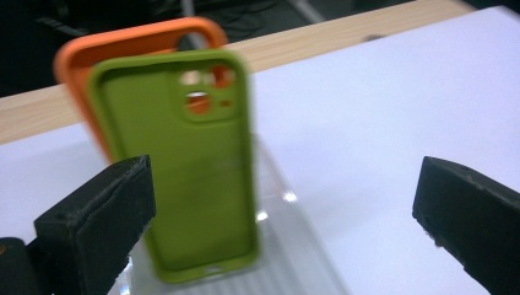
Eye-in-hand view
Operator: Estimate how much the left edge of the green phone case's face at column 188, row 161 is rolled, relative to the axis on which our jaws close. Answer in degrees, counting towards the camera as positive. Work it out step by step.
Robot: Normal (right, down, forward): x=0.19, y=0.50, z=-0.84
Line between the fingertips: x=1.00, y=0.01, z=0.00
Result: 11
